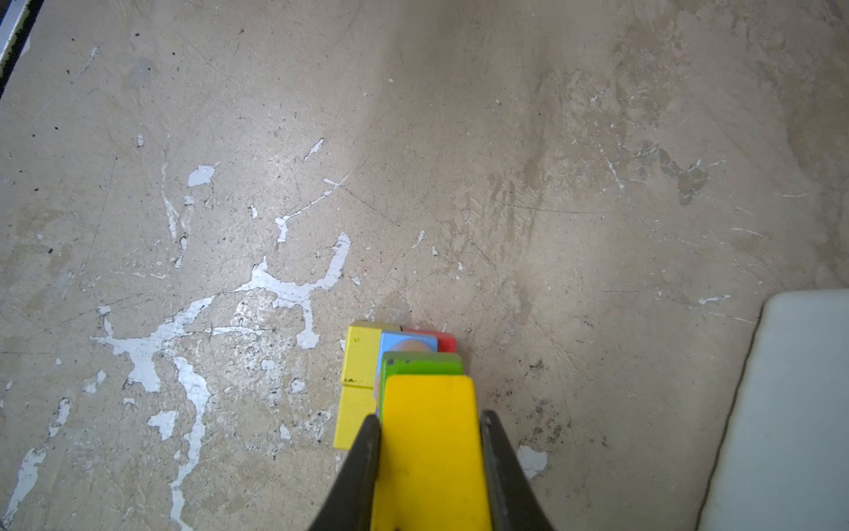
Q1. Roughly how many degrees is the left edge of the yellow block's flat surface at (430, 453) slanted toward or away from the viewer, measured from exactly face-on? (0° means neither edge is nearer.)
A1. 2° toward.

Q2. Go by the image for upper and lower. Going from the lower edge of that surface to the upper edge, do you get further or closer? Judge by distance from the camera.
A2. Further.

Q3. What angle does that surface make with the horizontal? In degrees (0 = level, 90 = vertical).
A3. 38°.

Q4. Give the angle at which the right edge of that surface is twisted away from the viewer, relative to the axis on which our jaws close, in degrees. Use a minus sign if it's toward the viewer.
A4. 0

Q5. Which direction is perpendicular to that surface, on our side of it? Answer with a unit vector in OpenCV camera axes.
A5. (0.01, -0.68, -0.74)

